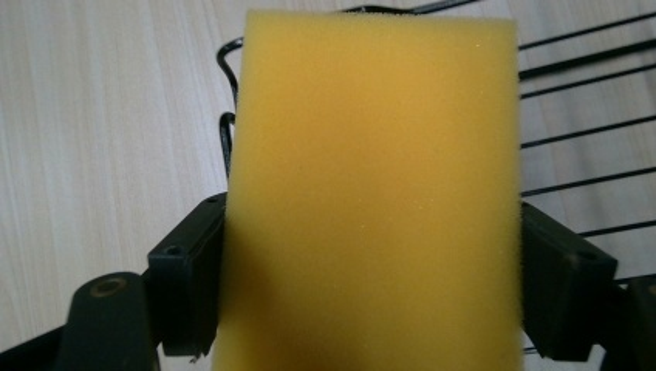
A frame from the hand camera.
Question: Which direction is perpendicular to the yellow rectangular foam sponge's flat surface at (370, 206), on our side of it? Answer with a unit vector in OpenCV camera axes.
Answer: [-0.01, -0.09, -1.00]

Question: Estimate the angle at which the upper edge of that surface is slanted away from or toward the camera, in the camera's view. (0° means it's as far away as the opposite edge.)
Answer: Away by 2°.

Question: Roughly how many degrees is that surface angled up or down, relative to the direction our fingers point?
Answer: Up by 23°.

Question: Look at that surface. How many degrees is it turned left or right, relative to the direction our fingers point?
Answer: Left by 1°.

